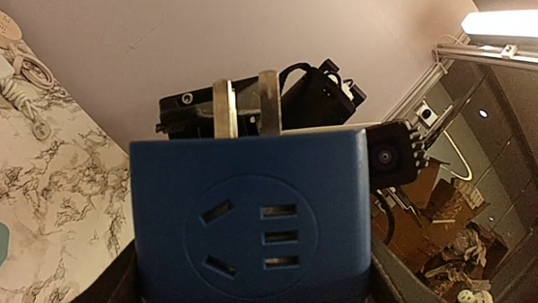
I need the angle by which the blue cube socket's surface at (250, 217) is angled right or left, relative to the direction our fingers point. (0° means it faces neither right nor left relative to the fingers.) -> 1 deg right.
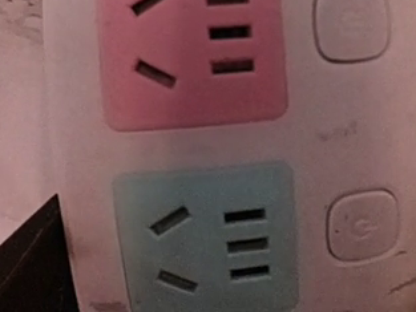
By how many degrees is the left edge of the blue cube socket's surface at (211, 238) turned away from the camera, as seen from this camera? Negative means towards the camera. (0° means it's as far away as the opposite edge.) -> -2
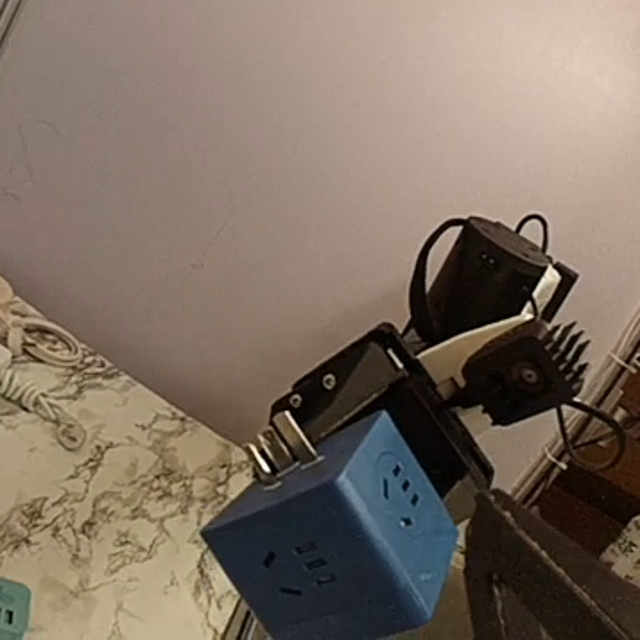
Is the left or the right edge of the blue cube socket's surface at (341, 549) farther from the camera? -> The left edge.
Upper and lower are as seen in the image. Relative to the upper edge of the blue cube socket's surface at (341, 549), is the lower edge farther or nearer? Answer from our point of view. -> Farther.
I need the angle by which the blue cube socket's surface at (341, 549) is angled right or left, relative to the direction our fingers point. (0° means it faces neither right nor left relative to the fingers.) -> 30 deg left.
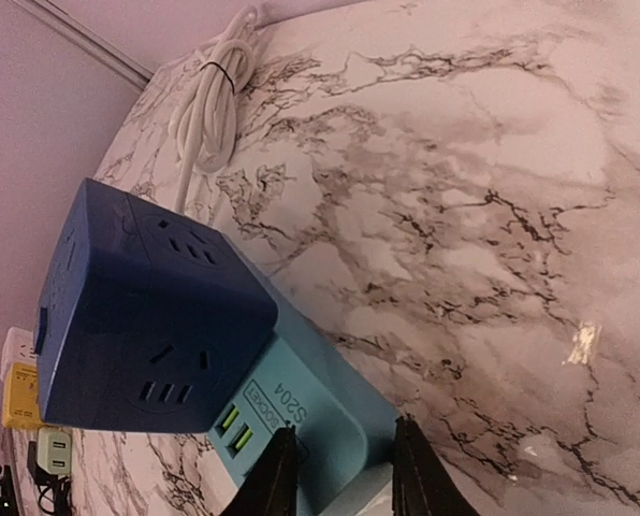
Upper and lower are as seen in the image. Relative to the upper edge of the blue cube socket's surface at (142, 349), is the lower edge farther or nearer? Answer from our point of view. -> Farther.
